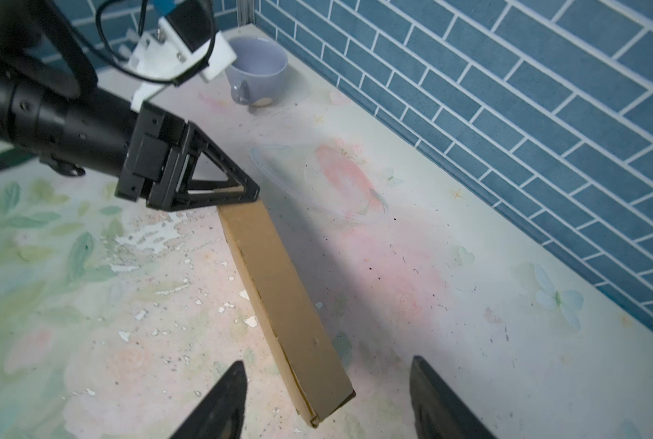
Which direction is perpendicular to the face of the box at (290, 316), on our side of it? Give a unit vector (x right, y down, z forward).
(0.32, -0.56, -0.77)
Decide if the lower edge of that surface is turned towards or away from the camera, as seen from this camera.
Towards.
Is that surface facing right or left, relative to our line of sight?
Right.
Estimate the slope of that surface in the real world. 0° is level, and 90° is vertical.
7°.
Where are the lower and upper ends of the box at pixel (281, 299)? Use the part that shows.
(333, 413) and (235, 198)
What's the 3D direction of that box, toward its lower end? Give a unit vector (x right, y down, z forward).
(0.50, 0.79, -0.36)
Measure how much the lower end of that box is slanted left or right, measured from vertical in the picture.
Right by 25°.
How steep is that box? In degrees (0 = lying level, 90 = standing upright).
1°.
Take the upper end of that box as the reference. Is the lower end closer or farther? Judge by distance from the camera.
Closer.
